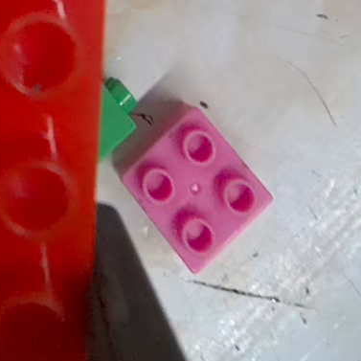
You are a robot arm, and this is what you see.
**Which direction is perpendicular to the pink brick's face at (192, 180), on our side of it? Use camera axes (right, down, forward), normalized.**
[0.17, 0.13, -0.98]

